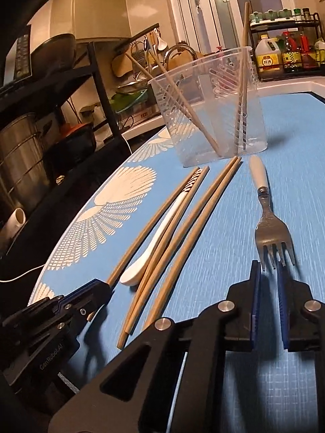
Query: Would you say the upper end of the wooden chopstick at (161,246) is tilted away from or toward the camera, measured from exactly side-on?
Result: Away
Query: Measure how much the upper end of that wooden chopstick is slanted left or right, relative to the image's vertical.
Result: Right by 27 deg
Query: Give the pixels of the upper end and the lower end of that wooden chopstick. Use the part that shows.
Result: (208,167) and (124,329)
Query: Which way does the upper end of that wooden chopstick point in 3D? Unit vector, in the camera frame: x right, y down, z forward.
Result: (0.44, -0.65, 0.62)
